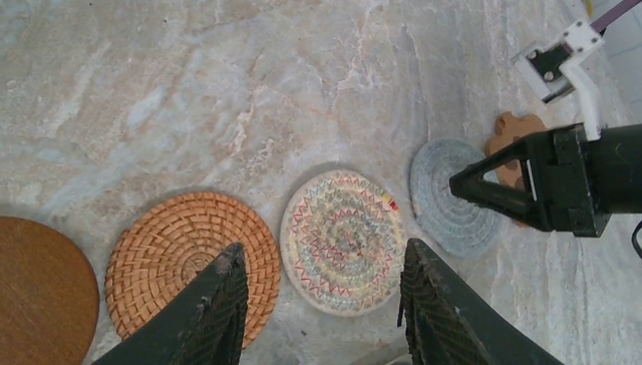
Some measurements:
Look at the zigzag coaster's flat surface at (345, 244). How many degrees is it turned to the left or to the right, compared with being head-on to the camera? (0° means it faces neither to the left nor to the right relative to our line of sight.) 27 degrees to the right.
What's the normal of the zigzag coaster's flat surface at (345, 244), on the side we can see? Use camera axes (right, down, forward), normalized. x=0.40, y=-0.18, z=-0.90
